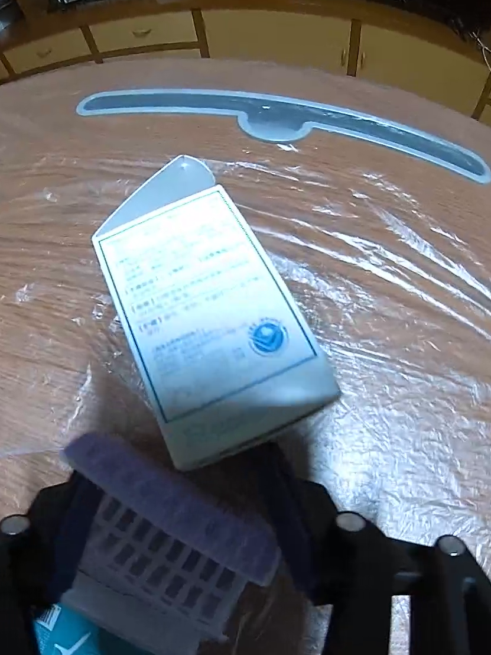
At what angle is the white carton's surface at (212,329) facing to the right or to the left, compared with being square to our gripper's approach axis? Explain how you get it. Normal (right, down, forward): [-0.01, -0.34, -0.94]
Fingers: [-0.17, -0.14, 0.98]
Result: 11° left
